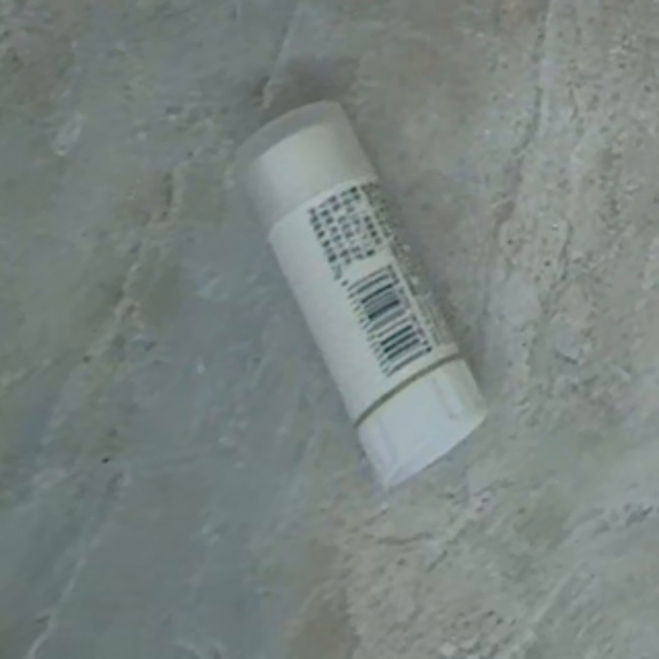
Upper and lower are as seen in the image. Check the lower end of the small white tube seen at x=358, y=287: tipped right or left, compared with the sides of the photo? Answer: right
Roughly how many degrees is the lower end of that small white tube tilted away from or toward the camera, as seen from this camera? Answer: toward by 15°
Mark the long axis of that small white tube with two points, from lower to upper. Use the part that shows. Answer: x=442, y=455 and x=276, y=120
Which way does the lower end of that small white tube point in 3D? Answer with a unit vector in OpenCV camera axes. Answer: [0.47, 0.85, -0.25]
